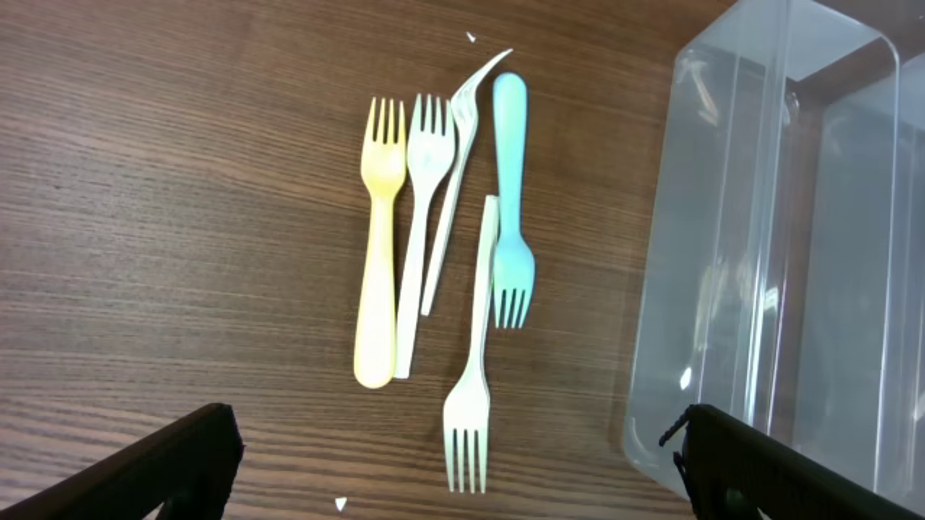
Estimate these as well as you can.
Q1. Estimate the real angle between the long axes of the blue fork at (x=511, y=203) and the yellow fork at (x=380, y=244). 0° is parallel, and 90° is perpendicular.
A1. 3 deg

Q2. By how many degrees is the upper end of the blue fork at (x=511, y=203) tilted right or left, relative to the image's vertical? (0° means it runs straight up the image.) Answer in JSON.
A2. {"direction": "left", "degrees": 2}

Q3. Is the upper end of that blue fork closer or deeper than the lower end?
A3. deeper

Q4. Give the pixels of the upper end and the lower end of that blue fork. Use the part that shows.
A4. (x=506, y=72) and (x=515, y=327)

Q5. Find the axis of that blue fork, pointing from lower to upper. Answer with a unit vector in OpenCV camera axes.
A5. x=-0.01, y=-0.99, z=0.17

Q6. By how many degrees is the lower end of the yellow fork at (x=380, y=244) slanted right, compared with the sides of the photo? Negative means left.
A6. -3

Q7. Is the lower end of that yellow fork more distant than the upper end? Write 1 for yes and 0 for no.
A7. 0

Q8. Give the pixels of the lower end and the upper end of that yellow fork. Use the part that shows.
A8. (x=373, y=387) and (x=387, y=99)

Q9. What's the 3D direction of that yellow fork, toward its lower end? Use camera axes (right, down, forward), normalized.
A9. x=-0.02, y=0.99, z=-0.15

